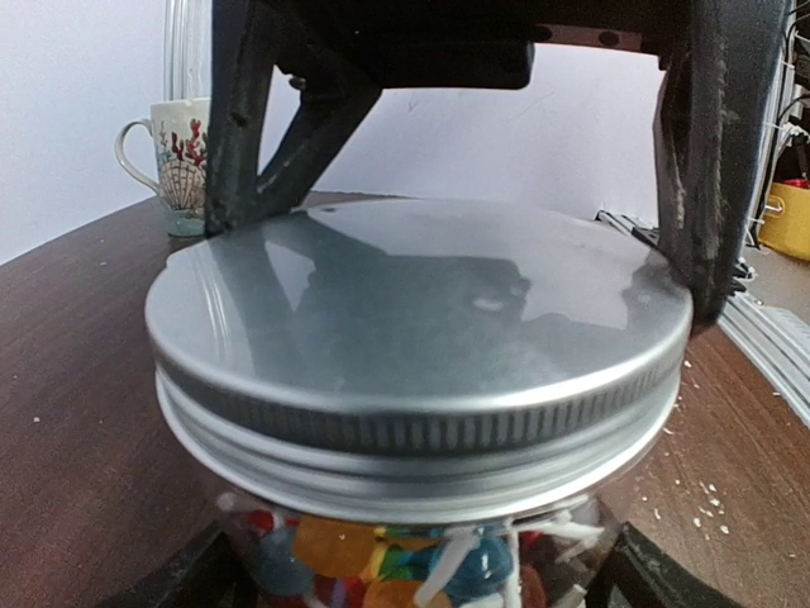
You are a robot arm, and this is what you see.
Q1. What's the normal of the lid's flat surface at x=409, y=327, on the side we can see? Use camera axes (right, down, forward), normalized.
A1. (-0.03, -0.91, -0.41)

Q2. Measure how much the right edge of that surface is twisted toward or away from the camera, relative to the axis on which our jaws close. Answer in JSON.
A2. {"direction": "toward", "degrees": 1}

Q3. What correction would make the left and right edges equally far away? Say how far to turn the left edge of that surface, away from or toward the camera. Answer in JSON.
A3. {"turn": "toward", "degrees": 3}

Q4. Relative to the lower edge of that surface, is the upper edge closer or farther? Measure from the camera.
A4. farther

